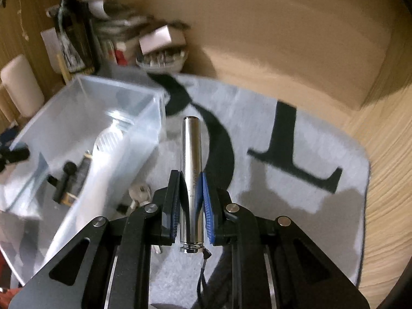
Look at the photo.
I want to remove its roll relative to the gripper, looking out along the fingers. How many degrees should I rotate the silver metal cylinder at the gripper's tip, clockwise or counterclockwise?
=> 0°
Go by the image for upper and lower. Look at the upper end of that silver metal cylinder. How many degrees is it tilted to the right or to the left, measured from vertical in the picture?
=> 0°
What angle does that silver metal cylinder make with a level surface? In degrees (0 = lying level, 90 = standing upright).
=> 11°
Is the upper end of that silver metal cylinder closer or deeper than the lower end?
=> deeper
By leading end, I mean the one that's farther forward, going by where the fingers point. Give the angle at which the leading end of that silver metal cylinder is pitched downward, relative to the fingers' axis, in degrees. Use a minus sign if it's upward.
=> -48
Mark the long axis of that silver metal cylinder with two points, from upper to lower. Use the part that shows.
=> (191, 116) and (192, 252)
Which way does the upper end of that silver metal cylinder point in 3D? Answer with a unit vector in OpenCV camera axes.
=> (-0.04, -0.94, 0.35)
